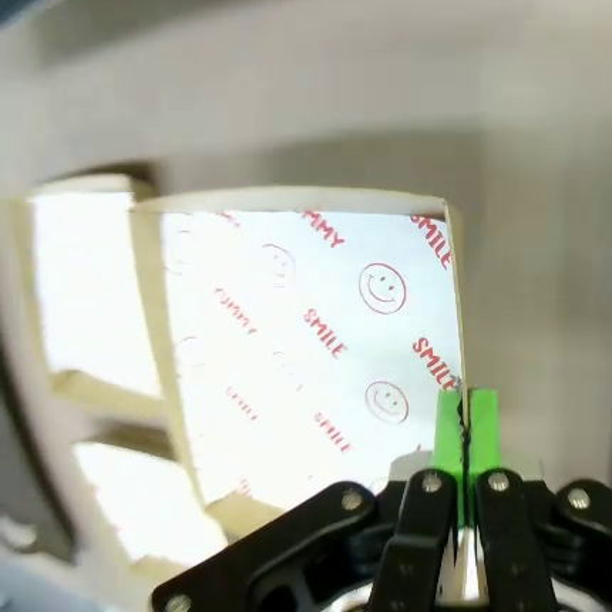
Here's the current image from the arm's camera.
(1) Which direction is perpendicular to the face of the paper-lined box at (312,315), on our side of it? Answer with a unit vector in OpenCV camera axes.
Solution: x=-0.49, y=0.32, z=-0.81
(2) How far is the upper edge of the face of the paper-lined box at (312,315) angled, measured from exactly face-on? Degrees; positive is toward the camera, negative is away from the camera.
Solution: 23
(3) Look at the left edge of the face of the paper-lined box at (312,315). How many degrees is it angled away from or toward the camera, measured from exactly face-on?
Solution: Away by 30°
